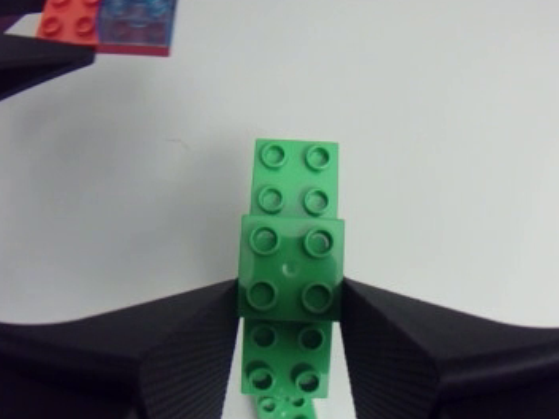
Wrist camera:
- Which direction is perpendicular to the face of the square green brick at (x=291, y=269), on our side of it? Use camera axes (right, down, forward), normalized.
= x=-0.06, y=-0.08, z=-0.99
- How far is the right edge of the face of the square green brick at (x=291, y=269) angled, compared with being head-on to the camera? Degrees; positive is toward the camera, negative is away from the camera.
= 2
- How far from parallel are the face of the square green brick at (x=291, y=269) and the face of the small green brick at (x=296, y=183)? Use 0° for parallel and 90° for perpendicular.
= 9 degrees
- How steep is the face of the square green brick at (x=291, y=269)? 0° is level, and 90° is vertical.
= 15 degrees
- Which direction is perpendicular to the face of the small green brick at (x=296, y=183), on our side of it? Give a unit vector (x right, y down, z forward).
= x=-0.04, y=-0.23, z=-0.97
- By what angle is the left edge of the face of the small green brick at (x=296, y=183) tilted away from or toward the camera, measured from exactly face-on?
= 0 degrees
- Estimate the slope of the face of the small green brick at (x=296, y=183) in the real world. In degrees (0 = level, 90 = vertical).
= 7 degrees
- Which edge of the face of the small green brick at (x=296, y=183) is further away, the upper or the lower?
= the upper edge
